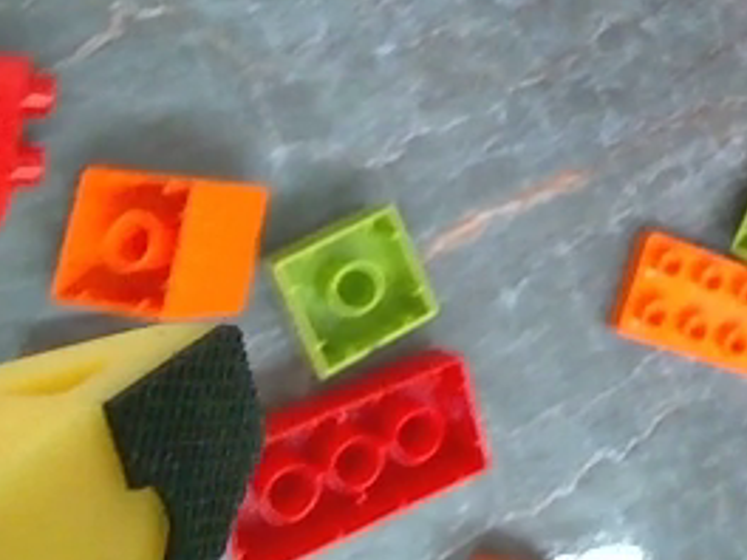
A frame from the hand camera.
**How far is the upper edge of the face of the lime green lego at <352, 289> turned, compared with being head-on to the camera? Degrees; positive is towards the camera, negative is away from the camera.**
3

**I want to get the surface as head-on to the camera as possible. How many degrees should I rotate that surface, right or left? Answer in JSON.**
{"turn": "left", "degrees": 7}

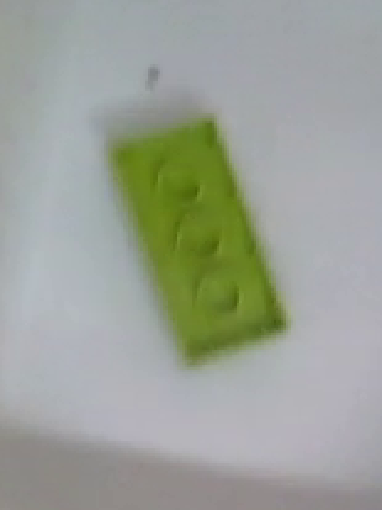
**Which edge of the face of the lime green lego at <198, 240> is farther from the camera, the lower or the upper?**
Upper

